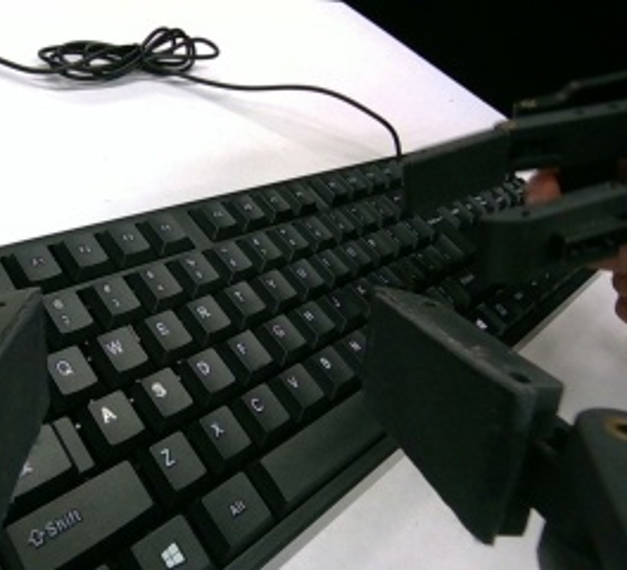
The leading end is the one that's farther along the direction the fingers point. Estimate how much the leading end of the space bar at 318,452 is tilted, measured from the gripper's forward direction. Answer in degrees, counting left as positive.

-51

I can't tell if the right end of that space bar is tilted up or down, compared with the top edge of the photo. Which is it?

Up.

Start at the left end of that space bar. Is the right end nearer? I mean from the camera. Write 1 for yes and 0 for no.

0

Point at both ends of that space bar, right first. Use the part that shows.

374,409 and 262,495

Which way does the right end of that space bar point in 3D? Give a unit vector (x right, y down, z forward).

(0.58, -0.26, 0.77)

